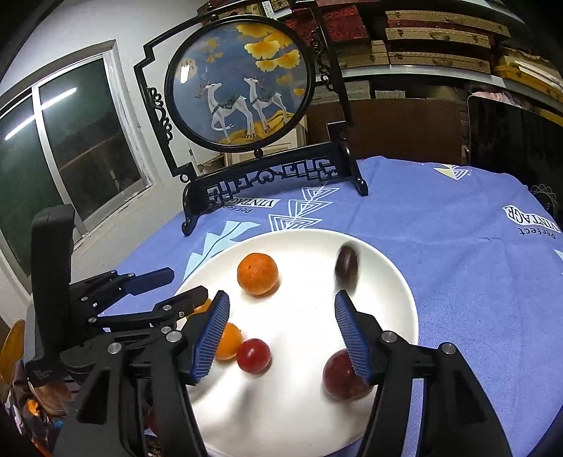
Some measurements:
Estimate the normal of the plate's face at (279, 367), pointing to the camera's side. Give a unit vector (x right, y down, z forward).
[-0.25, -0.81, -0.53]
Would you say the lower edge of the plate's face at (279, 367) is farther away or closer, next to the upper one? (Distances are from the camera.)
closer
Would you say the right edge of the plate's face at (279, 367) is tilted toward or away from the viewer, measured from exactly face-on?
toward
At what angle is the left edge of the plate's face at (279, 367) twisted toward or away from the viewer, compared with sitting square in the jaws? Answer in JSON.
{"direction": "away", "degrees": 15}
